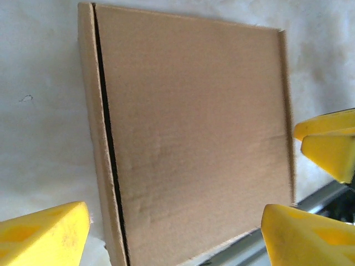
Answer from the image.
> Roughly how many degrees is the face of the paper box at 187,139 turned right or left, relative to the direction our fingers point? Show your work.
Normal (right, down, forward): (0.50, 0.00, -0.87)
Fingers: (-0.01, -0.43, 0.90)
Result: Right by 32°
